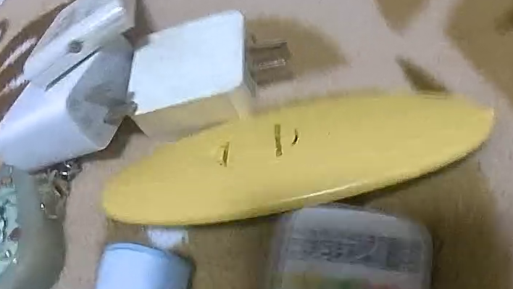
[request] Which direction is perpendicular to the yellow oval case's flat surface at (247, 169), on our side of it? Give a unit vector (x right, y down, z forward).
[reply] (-0.30, -0.62, -0.72)
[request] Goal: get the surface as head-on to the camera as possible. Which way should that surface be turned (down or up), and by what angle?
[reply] turn it 38° down
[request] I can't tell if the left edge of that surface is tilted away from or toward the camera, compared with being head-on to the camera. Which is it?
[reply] away
